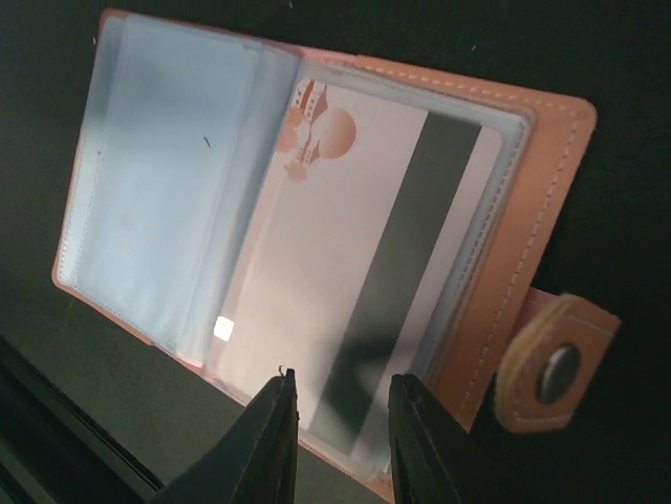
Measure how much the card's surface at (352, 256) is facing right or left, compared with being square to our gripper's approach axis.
Left by 24°.
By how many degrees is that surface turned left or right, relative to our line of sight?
Left by 21°.
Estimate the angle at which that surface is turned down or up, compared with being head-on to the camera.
Down by 2°.
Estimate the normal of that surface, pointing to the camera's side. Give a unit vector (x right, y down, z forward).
x=-0.39, y=0.01, z=-0.92
